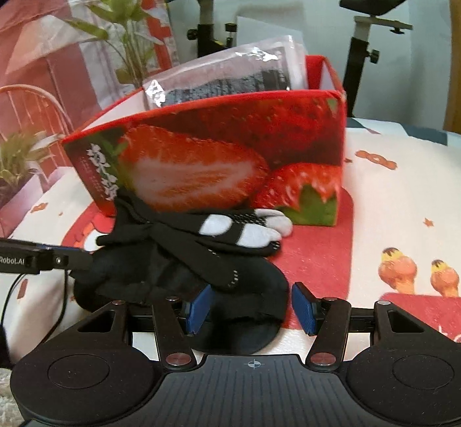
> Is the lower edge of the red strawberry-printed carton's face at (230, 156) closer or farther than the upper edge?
farther
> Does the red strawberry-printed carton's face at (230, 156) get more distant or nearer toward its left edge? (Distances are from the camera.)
more distant
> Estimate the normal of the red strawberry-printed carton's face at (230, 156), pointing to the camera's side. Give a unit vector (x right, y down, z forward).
(-0.28, 0.69, -0.67)
